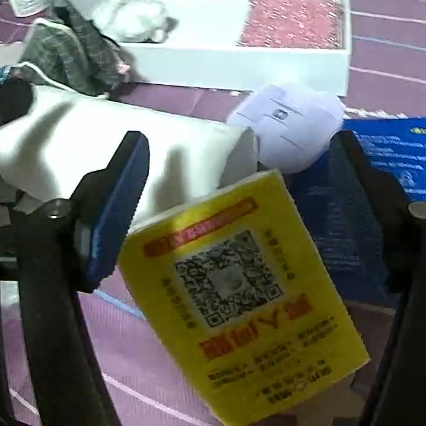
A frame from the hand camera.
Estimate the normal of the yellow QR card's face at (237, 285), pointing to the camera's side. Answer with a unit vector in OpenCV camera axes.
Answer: (0.12, 0.03, -0.99)
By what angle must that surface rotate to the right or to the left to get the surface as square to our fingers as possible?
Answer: turn it to the left by 13°
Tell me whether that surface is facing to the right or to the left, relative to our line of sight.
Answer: to the right
